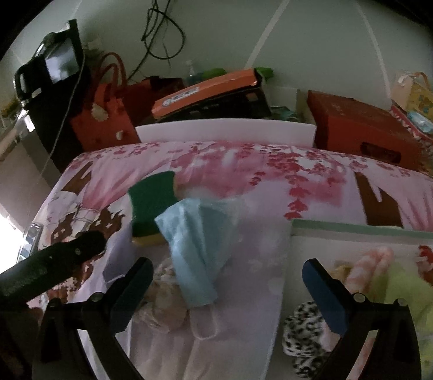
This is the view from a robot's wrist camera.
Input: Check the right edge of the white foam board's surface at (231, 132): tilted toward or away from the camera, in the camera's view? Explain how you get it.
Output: Normal (right, down, forward): (-0.28, 0.54, -0.79)
Result: toward
